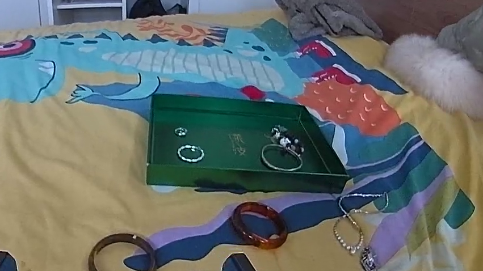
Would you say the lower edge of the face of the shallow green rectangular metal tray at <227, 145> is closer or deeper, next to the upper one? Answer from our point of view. Closer
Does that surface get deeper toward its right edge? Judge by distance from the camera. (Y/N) Y
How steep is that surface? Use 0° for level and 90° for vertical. 1°
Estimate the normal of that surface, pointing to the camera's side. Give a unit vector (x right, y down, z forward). [0.18, -0.84, -0.51]
